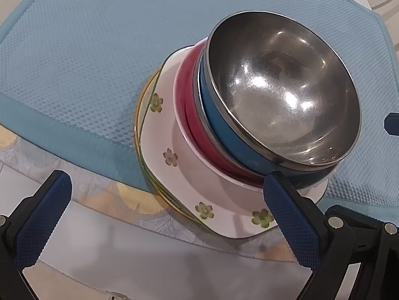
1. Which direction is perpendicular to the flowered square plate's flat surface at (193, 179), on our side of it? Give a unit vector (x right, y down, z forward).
x=0.13, y=-0.27, z=-0.95
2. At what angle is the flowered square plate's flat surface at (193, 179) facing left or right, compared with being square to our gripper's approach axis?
Left by 1°.
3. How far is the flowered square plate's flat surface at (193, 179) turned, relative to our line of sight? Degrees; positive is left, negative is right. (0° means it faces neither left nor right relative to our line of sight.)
-6
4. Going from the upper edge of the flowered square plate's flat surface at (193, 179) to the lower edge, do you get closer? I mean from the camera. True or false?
True.
